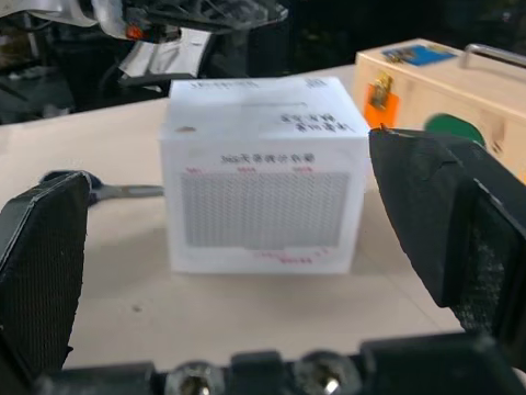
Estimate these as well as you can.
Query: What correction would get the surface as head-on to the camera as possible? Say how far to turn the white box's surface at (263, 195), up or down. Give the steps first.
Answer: Normal (right, down, forward): x=0.03, y=0.54, z=-0.84
Result: turn it up by 32 deg
